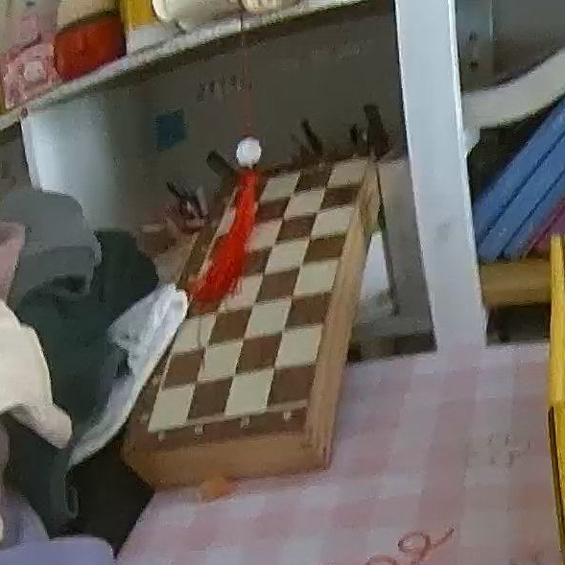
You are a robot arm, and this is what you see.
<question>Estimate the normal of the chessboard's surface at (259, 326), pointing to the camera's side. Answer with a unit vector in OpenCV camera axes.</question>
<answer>(-0.36, -0.70, -0.62)</answer>
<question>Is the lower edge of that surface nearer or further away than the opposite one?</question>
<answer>Nearer.</answer>
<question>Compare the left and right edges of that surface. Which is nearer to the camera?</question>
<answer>Right.</answer>
